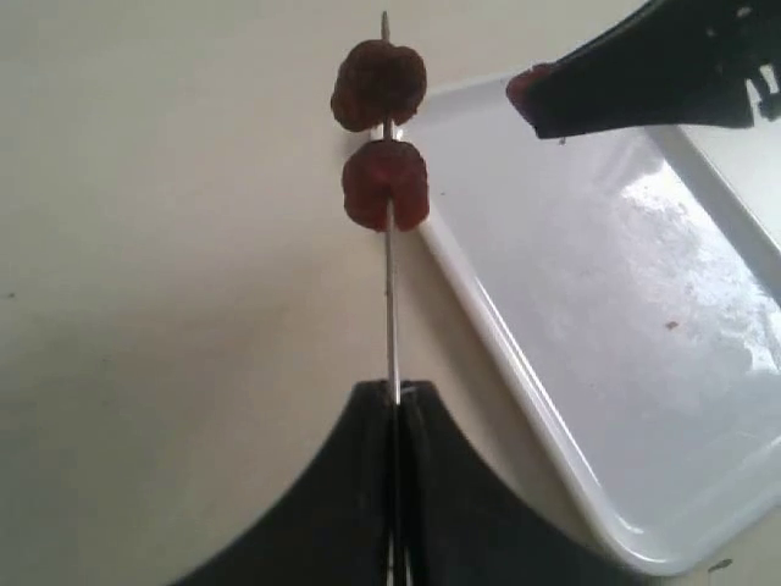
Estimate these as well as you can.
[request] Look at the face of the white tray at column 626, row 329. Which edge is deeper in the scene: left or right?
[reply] Right.
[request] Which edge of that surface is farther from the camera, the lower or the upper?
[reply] Upper.
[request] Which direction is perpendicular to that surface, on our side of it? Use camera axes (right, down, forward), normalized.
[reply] [0.22, -0.42, -0.88]
